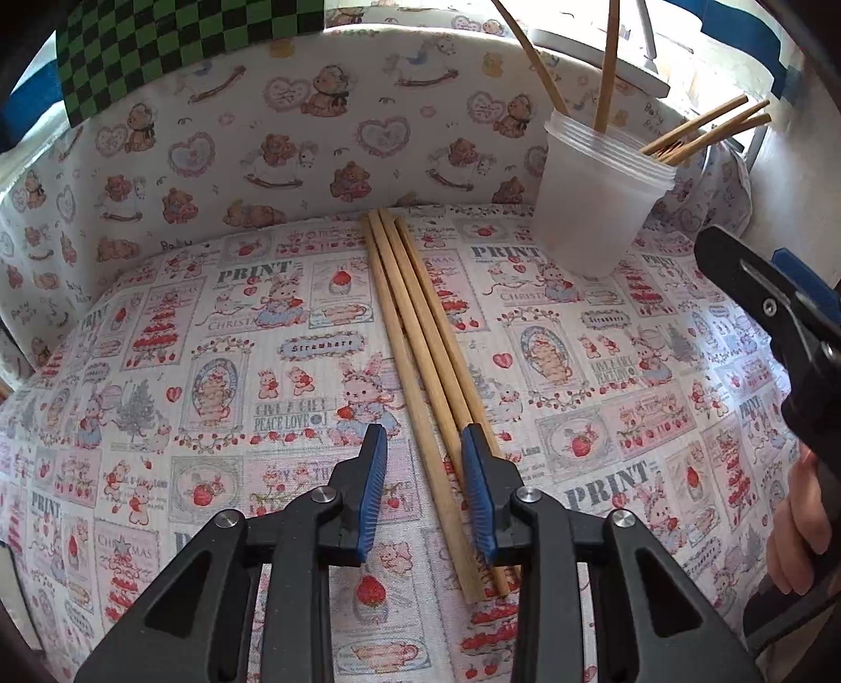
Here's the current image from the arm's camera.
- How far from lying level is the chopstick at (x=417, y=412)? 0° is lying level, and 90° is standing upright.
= 0 degrees.
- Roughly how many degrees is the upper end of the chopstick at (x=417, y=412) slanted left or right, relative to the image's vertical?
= Left by 16 degrees.
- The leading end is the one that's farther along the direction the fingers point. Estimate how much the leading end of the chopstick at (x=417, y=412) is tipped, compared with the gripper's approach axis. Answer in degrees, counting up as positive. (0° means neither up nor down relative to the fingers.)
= 41
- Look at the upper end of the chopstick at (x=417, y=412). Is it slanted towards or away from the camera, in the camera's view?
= Away.
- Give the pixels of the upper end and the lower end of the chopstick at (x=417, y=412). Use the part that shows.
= (x=363, y=218) and (x=475, y=602)
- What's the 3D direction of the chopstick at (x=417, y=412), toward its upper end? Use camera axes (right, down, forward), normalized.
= (-0.26, -0.79, 0.55)
